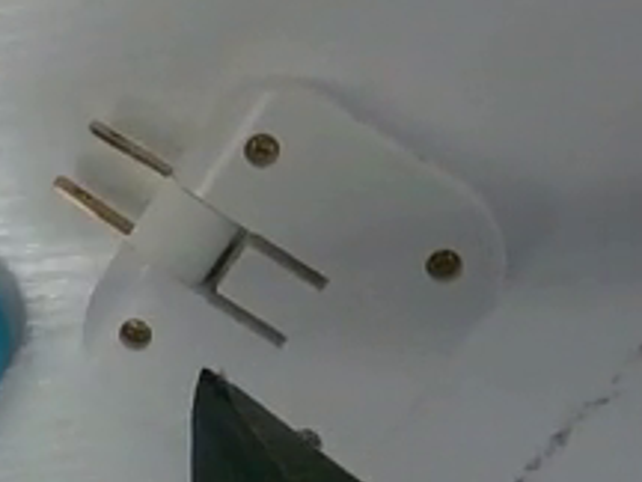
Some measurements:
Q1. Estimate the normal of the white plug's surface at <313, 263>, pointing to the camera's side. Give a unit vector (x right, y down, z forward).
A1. x=0.01, y=0.27, z=-0.96

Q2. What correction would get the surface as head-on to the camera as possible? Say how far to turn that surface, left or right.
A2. 0°

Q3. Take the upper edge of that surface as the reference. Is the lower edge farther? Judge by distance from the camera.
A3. Yes

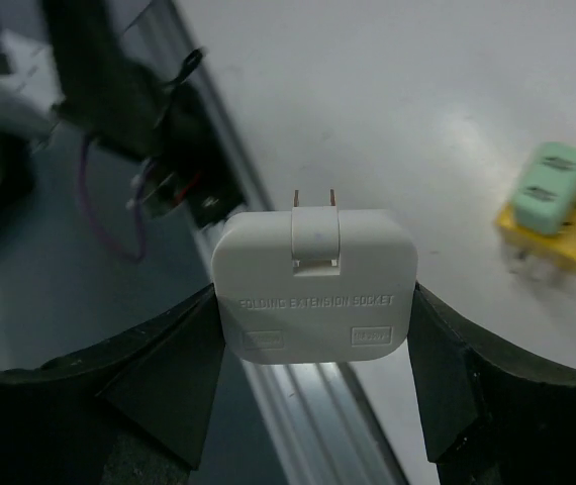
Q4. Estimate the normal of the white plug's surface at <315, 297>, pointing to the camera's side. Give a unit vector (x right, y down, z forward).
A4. x=-0.05, y=0.41, z=-0.91

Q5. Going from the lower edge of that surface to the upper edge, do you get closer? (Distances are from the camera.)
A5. Yes

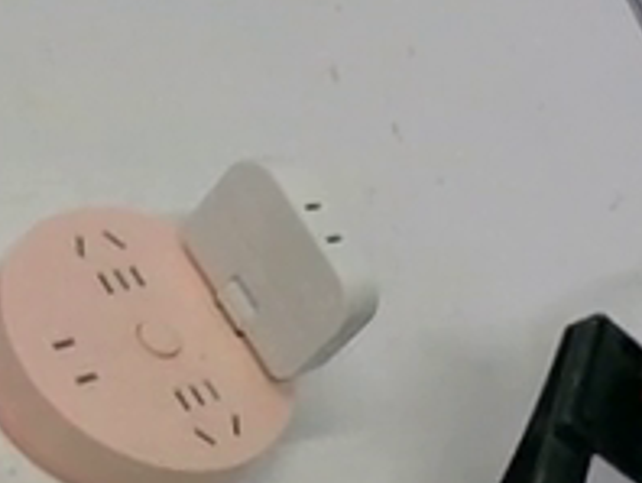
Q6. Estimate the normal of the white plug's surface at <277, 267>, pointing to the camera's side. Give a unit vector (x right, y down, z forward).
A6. x=-0.71, y=0.21, z=-0.68

